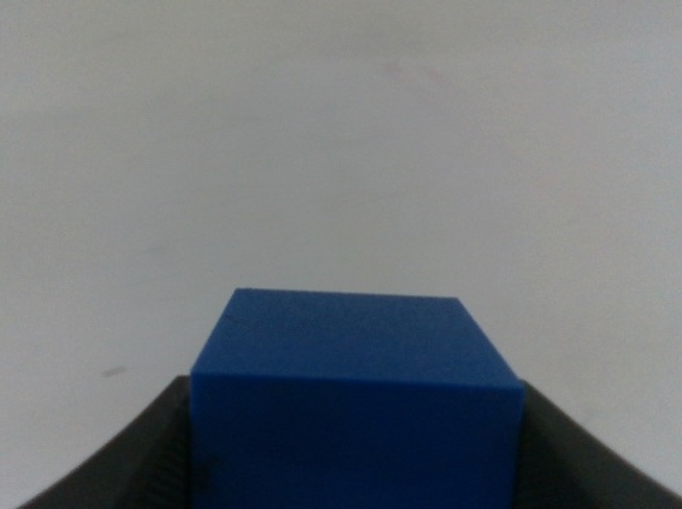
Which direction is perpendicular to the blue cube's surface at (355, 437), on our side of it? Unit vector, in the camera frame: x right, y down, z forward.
[0.08, 0.09, -0.99]
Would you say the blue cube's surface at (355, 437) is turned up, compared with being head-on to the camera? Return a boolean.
false
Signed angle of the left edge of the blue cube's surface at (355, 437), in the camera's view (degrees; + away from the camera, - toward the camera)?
-6
